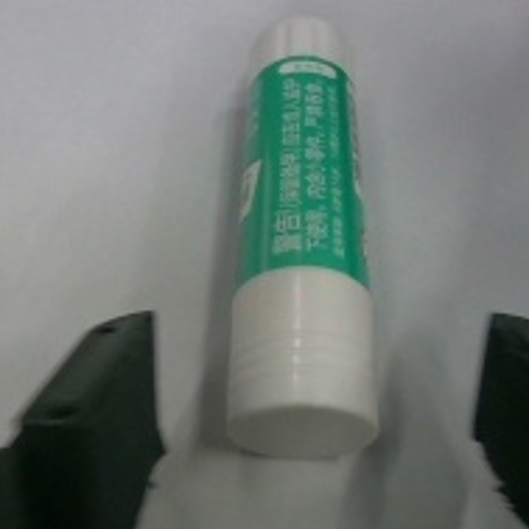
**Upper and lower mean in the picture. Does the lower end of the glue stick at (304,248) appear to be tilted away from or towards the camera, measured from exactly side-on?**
towards

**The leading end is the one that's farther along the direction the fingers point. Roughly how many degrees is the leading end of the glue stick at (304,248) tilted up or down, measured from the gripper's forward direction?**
up by 44 degrees

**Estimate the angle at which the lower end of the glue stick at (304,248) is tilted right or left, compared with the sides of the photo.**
right by 1 degree

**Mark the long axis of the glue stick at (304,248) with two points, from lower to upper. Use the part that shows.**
(308,457) and (299,18)

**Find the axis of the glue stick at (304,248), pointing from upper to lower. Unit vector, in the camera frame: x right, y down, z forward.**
[-0.02, 0.81, -0.58]

